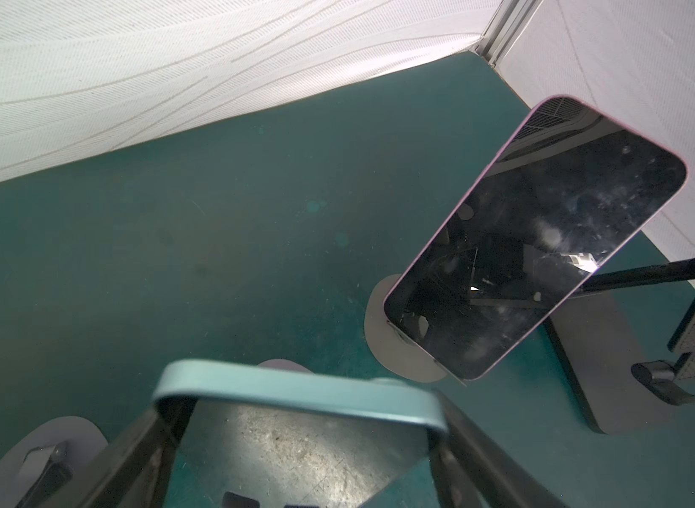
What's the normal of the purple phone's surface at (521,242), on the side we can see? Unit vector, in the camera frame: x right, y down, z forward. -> [-0.23, 0.20, -0.95]
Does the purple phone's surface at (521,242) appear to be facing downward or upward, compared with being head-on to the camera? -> Down
